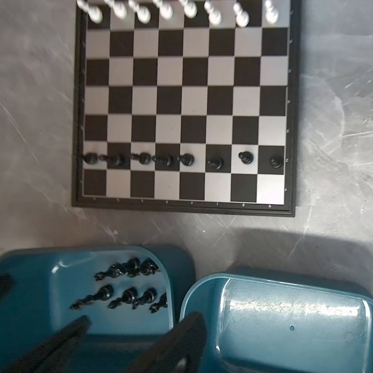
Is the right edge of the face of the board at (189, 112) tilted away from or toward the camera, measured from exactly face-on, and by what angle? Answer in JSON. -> {"direction": "toward", "degrees": 33}
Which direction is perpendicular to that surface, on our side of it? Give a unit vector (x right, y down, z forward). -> x=-0.56, y=-0.02, z=-0.83
